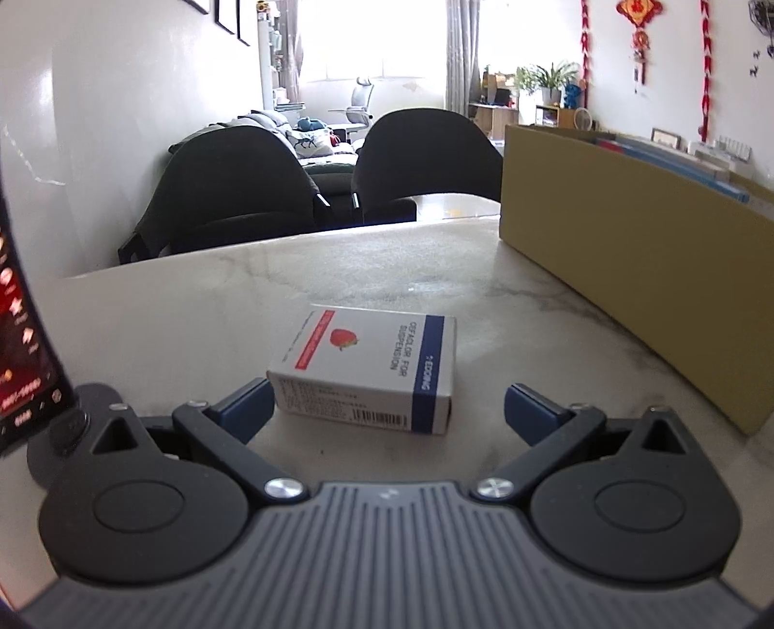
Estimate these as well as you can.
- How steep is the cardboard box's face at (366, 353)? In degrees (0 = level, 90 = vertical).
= 2 degrees
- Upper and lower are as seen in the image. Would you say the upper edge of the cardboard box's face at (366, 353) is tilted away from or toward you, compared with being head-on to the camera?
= Away
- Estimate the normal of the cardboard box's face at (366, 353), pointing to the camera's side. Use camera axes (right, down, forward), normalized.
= [-0.02, -0.82, -0.57]
